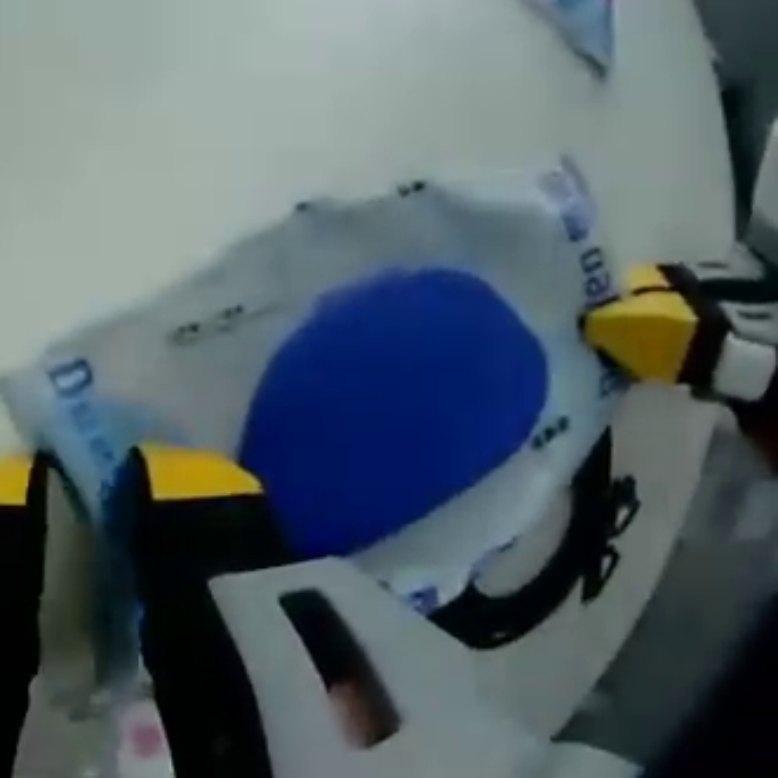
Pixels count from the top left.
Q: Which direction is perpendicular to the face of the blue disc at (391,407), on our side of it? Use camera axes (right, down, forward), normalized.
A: (0.51, 0.02, -0.86)
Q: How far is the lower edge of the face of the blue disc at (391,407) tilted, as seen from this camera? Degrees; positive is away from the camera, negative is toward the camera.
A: 4
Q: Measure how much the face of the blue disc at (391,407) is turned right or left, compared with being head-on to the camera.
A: 31 deg right
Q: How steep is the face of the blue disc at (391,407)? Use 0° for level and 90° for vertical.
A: 3 deg
